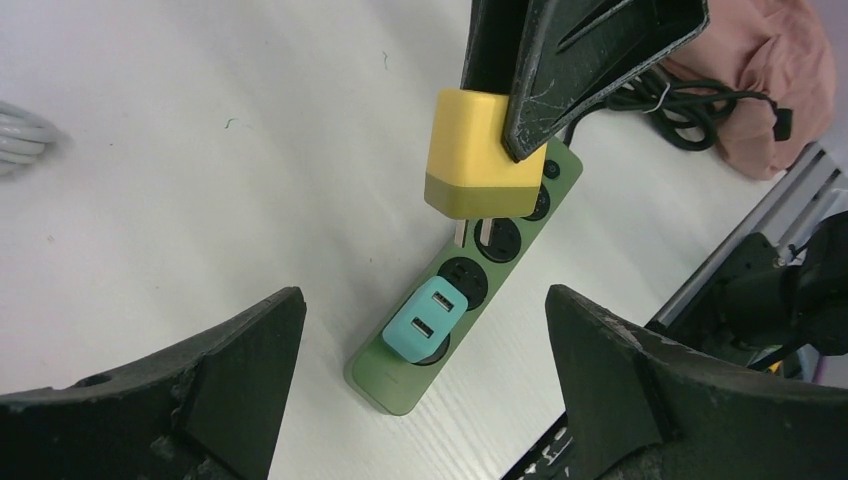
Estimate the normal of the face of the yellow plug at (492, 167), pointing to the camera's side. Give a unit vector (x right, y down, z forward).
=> [0.39, 0.35, -0.85]
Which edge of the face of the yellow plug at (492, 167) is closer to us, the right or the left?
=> left
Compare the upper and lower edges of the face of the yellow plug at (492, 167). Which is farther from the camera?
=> lower
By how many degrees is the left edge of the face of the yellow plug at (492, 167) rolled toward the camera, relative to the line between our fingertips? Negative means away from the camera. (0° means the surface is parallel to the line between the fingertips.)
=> 24
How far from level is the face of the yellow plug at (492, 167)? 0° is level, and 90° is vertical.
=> 38°
